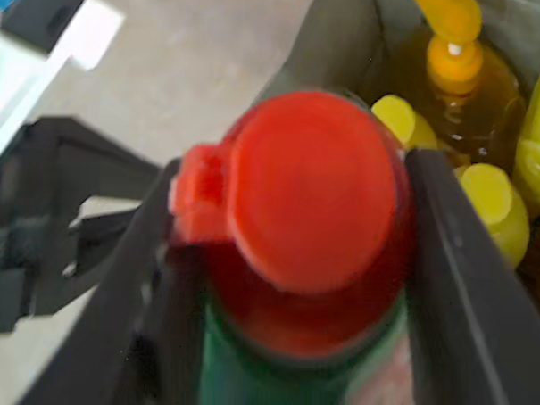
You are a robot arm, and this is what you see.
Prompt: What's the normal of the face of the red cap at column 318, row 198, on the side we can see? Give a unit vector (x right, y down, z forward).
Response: [0.05, -0.14, -0.99]

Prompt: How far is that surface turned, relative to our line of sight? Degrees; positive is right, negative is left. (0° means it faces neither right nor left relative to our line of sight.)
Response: 7

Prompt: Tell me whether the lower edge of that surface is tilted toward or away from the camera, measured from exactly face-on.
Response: toward

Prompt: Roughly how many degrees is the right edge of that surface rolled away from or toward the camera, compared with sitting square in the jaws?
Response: away by 6°

